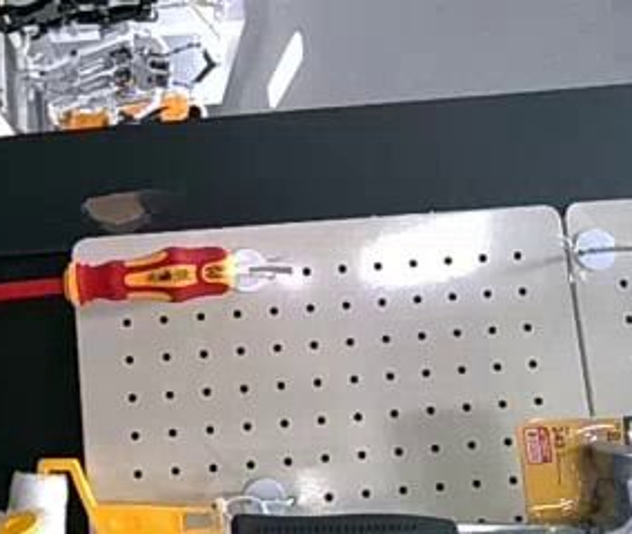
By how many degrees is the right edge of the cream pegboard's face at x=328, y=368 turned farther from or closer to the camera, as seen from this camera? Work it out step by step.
Normal (right, down, forward): x=0.27, y=-0.13, z=-0.95
Result: 17 deg farther from the camera
